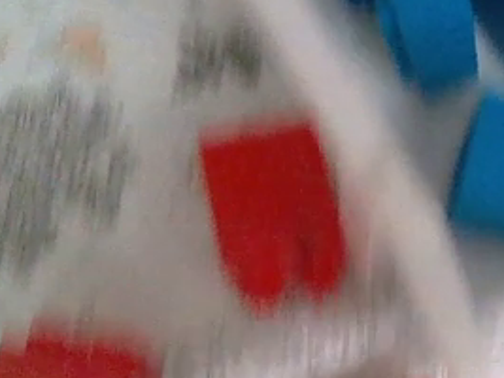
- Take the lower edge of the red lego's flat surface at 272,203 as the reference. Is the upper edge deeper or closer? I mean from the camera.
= deeper
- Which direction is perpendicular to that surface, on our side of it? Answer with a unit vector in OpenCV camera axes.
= x=-0.13, y=-0.31, z=-0.94
